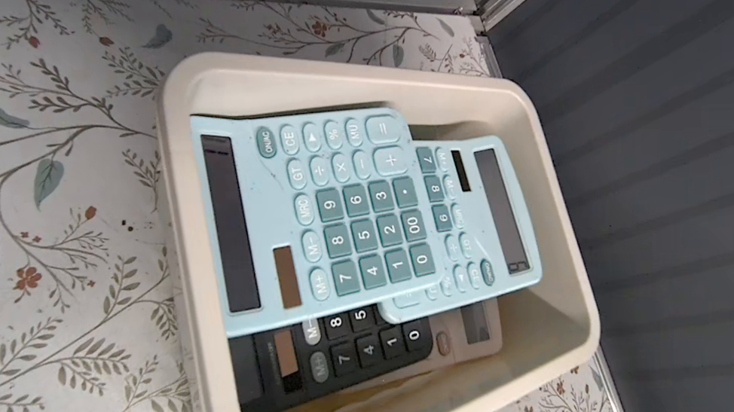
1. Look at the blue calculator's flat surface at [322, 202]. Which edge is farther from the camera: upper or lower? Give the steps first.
Normal (right, down, forward): [0.31, -0.31, -0.90]
Result: upper
